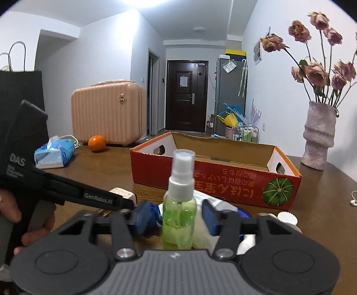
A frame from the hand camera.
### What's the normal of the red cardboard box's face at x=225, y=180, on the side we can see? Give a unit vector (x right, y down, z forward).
x=-0.30, y=0.28, z=-0.91

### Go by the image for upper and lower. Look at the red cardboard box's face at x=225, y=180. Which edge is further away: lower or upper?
The lower edge

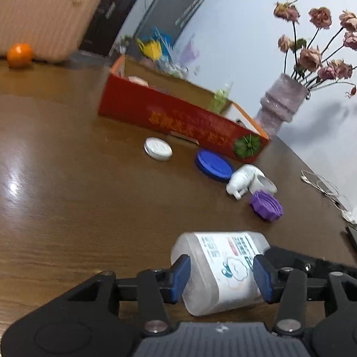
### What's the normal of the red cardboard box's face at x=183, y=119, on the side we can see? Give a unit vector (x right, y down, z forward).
x=0.14, y=0.64, z=-0.76

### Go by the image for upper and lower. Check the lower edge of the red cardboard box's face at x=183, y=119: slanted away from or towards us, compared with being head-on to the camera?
Away from us

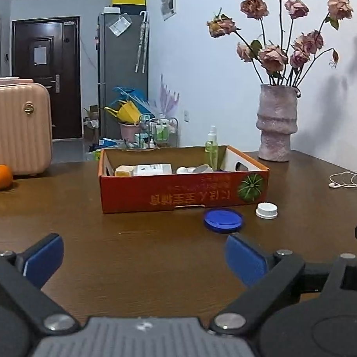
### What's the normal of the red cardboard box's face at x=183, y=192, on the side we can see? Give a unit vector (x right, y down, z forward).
x=0.22, y=0.36, z=-0.91

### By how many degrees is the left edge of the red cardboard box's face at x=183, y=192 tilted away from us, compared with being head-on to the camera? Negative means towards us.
-15

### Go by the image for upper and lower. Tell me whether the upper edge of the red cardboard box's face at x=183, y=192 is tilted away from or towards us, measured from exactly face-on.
Towards us

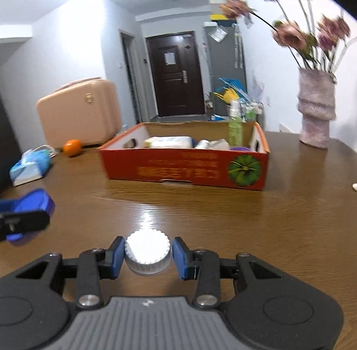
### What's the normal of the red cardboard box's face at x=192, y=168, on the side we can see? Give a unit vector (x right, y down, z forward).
x=-0.27, y=0.49, z=-0.83

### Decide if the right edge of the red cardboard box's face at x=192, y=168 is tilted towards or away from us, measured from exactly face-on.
Towards us

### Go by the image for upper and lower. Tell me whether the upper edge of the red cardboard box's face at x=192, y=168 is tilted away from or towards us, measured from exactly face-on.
Towards us

